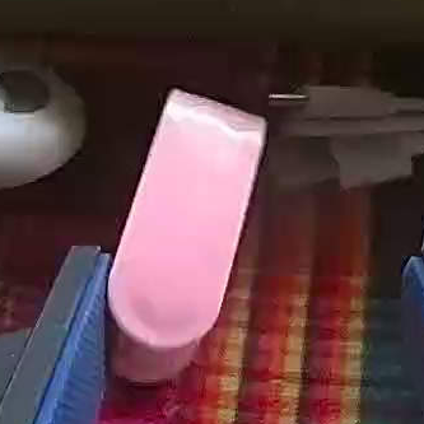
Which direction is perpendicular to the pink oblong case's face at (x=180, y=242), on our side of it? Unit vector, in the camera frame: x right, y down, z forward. x=0.13, y=-0.34, z=-0.93
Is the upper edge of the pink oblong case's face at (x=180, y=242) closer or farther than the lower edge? farther
